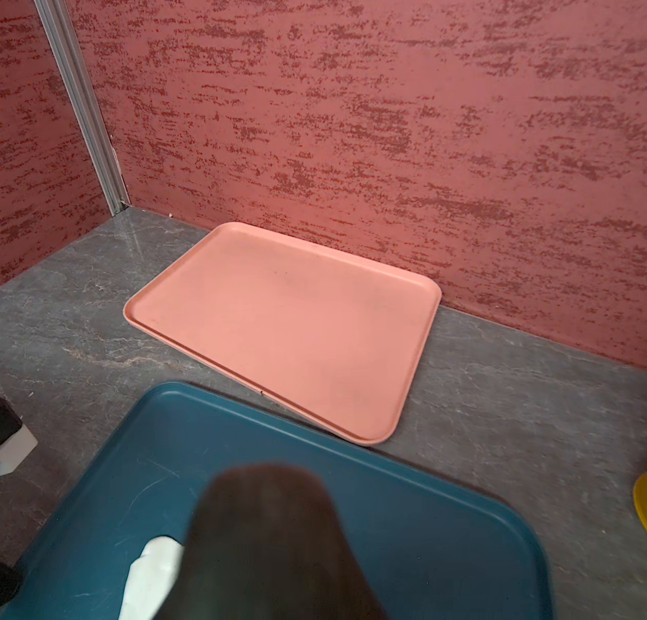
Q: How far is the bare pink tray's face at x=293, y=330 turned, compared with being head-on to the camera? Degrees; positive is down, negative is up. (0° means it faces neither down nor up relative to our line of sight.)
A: -43
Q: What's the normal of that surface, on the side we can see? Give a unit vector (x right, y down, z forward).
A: (0.04, -0.72, -0.69)
